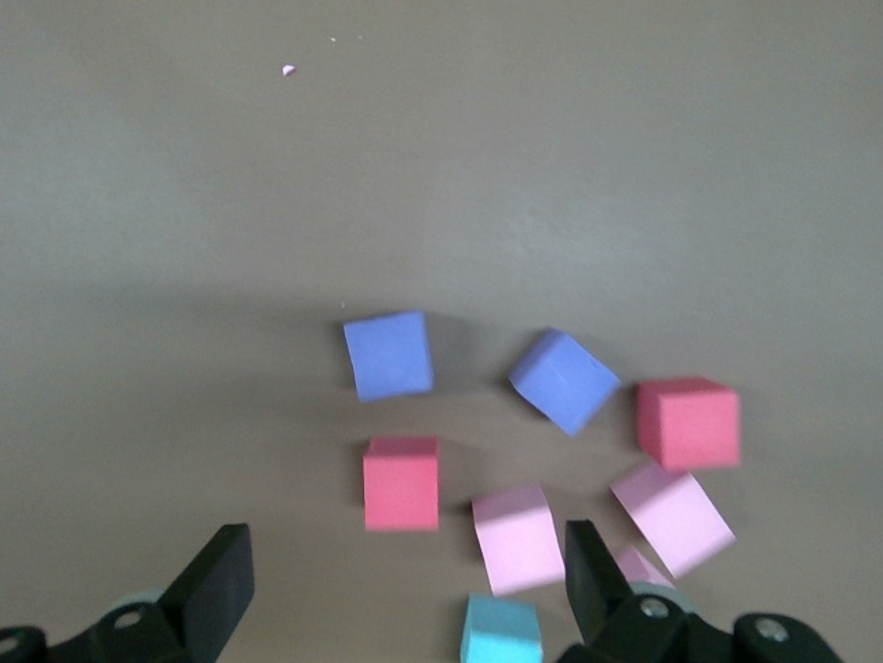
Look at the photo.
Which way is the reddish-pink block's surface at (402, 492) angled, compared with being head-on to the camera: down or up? Down
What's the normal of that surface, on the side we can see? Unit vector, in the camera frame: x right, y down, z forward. [-0.02, 0.09, -1.00]
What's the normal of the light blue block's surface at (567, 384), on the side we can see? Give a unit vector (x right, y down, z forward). [-0.03, 0.08, -1.00]
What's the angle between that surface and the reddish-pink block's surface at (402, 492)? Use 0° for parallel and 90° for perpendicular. 1°
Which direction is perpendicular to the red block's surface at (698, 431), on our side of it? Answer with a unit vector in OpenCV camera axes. [-0.04, 0.08, -1.00]
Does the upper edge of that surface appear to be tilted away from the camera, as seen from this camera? No
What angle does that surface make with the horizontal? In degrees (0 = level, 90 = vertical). 1°
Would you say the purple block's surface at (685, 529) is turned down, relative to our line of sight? Yes
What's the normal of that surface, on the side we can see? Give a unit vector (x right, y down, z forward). [-0.04, 0.08, -1.00]
